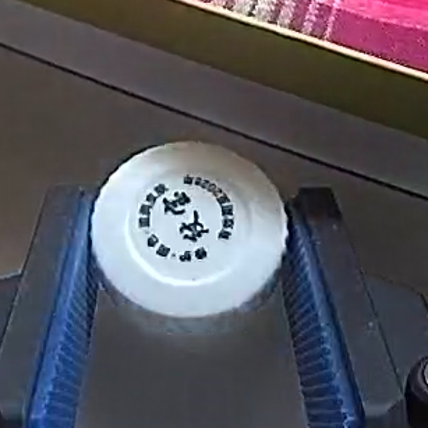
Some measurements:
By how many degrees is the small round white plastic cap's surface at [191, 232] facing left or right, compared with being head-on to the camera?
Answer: 2 deg left
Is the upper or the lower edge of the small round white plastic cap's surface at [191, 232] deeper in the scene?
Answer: the upper edge
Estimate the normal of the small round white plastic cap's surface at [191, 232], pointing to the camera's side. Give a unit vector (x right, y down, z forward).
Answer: (-0.01, -0.45, -0.89)
